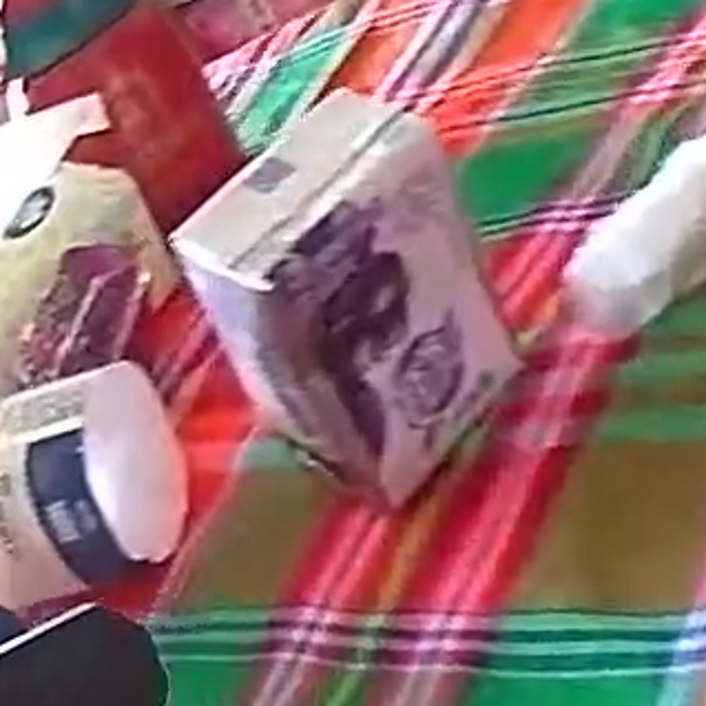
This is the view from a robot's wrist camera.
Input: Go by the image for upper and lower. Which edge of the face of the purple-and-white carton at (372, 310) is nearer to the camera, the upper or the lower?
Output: upper
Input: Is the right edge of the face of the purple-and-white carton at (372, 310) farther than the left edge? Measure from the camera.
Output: yes
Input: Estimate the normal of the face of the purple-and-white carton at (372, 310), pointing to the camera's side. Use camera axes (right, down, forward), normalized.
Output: x=0.57, y=0.28, z=-0.78
